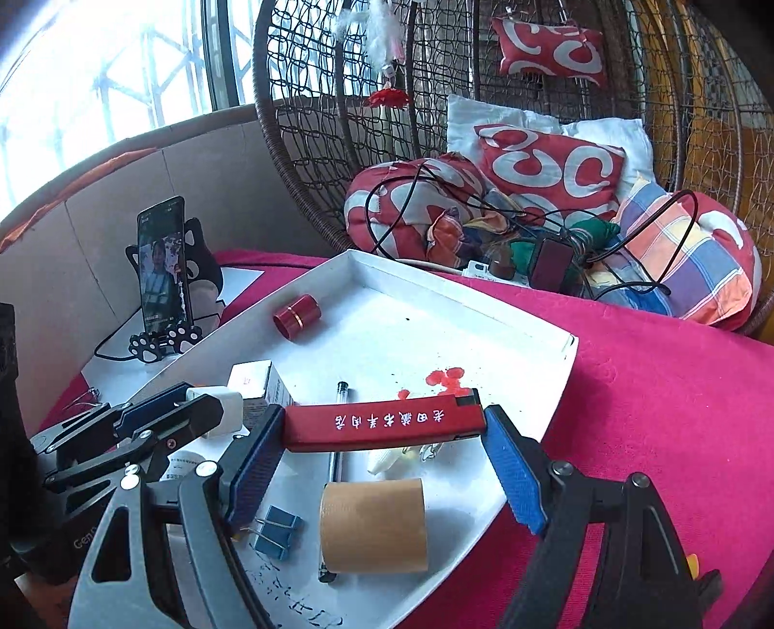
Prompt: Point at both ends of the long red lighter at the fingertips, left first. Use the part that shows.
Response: (281,429) and (484,414)

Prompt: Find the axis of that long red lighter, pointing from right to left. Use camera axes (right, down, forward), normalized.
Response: x=-1.00, y=0.07, z=-0.04

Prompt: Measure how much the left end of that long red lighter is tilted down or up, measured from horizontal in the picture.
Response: 4° down.

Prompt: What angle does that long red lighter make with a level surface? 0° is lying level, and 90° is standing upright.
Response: 4°.

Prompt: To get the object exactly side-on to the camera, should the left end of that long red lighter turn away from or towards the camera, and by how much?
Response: 0°.

